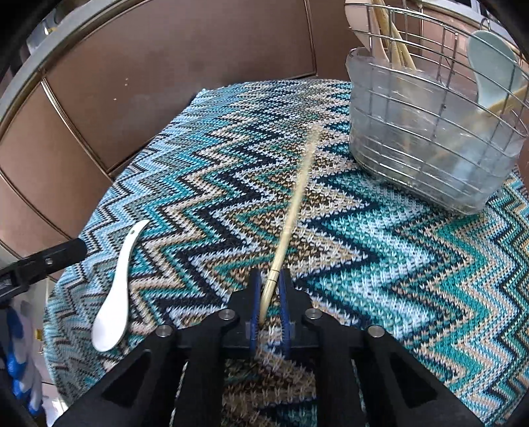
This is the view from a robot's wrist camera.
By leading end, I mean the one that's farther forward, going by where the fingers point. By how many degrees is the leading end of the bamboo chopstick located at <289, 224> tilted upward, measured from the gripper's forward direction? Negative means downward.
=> 45
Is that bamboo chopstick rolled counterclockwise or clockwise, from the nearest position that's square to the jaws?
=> clockwise
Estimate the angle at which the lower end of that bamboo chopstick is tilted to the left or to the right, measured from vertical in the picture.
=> 17° to the left
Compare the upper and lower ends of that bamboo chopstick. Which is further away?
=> the upper end
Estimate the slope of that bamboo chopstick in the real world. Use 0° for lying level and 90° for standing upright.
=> 2°
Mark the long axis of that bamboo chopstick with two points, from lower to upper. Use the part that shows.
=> <257, 323> and <318, 125>
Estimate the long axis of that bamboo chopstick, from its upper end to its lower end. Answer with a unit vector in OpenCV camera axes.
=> (-0.31, 0.80, -0.52)
